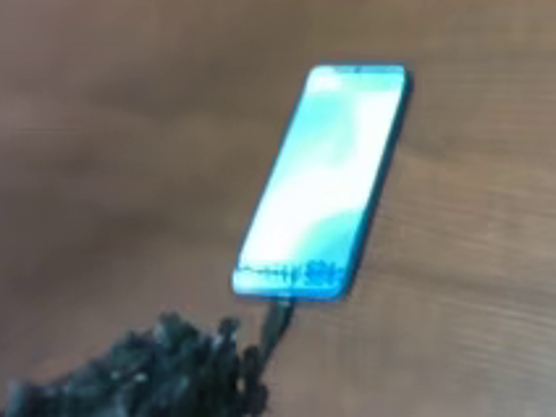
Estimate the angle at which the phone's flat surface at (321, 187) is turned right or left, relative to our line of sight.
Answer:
Left by 30 degrees.
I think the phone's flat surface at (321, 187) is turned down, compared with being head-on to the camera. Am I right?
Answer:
Nope.
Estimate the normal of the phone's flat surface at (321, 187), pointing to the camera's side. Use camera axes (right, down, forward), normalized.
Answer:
[-0.48, -0.44, -0.76]
